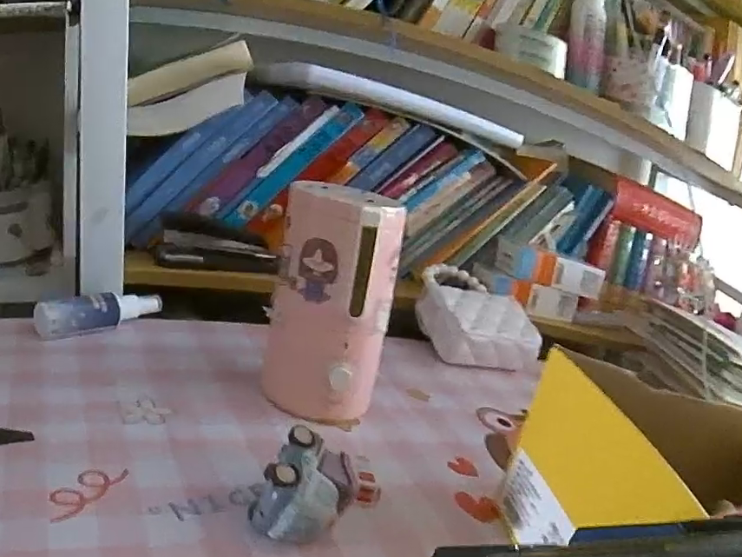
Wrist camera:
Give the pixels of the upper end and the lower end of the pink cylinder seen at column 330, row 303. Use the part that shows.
column 346, row 187 and column 309, row 420
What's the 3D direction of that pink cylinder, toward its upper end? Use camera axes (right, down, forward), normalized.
[0.19, -0.95, -0.23]
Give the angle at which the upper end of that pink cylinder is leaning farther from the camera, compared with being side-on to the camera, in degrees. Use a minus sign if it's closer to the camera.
-17
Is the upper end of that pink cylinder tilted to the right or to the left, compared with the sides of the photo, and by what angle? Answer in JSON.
{"direction": "right", "degrees": 9}
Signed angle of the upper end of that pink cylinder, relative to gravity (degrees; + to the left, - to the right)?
1
